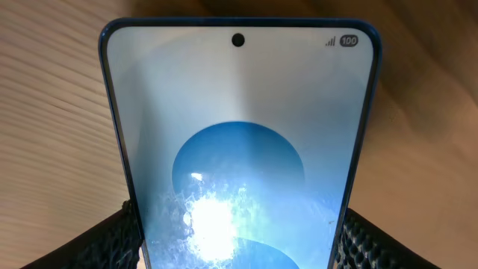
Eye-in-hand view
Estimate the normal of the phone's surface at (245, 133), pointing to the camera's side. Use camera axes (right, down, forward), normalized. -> [-0.02, 0.37, -0.93]
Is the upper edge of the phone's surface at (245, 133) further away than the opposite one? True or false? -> false
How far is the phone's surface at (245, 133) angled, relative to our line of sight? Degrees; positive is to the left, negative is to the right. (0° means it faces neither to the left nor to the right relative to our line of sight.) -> 0
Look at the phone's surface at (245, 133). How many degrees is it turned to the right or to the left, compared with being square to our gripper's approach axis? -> 1 degree left
